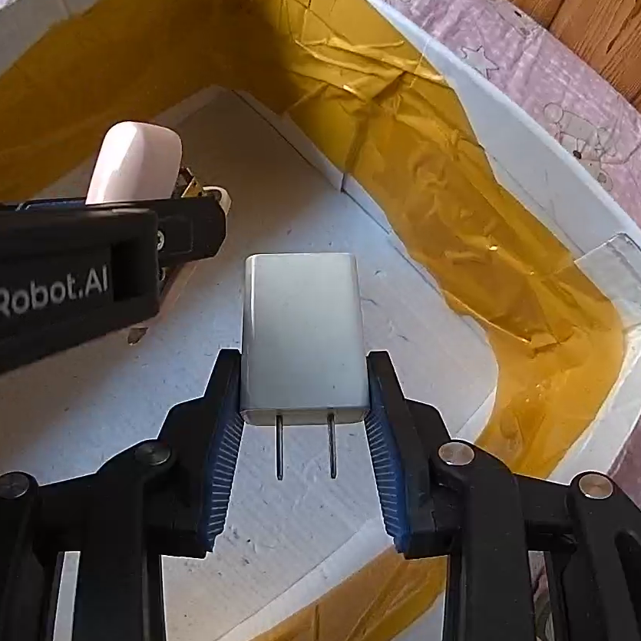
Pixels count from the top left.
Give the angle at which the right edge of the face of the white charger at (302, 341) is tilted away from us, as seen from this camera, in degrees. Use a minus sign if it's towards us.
-3
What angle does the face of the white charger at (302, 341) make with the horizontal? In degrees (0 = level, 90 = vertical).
10°.
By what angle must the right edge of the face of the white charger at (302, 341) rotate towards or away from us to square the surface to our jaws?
Turn it 3° away from us.
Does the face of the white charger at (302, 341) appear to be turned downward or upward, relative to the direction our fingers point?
Up.
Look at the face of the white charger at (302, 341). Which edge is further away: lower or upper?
Upper.
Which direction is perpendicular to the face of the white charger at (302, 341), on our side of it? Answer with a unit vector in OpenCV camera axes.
(-0.01, -0.34, -0.94)
